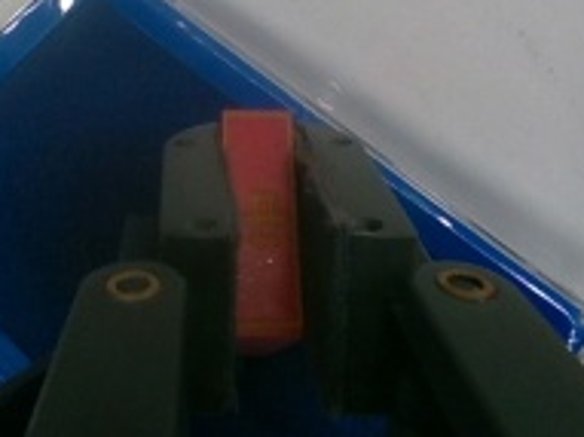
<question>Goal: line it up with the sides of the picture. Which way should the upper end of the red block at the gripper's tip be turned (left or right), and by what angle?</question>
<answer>Turn it 4° right.</answer>
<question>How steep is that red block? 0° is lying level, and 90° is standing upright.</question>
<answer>6°.</answer>
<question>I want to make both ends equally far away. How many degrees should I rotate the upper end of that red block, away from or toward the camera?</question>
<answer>Turn it 20° toward the camera.</answer>
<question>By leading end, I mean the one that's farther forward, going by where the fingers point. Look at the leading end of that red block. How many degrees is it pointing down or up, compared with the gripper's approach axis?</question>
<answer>45° up.</answer>
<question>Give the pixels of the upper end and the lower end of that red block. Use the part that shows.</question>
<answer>(x=258, y=110) and (x=274, y=352)</answer>
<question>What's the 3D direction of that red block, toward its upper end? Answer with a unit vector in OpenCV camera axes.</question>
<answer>[-0.07, -0.94, 0.34]</answer>
